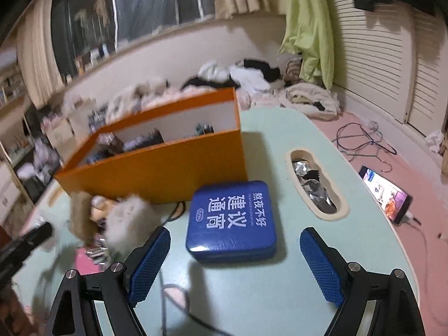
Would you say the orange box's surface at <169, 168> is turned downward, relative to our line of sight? Yes
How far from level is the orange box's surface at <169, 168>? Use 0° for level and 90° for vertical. 88°
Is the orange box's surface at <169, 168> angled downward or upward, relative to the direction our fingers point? Down
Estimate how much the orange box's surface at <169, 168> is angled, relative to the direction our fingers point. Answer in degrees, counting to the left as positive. -2
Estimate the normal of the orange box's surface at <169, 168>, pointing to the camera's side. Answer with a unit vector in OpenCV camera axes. [-0.01, 0.65, -0.76]
